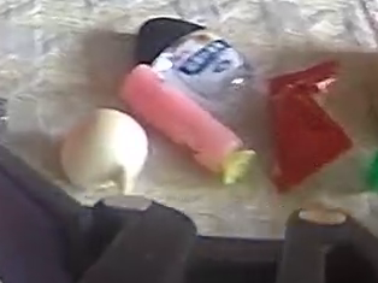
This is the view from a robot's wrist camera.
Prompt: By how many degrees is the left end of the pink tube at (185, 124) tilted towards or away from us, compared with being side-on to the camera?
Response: 18 deg away

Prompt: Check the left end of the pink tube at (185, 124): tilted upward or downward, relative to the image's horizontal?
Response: up

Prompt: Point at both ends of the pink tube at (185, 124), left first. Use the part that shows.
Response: (124, 79) and (246, 170)

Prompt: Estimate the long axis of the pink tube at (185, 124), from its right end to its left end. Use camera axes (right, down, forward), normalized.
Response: x=-0.77, y=-0.56, z=0.30

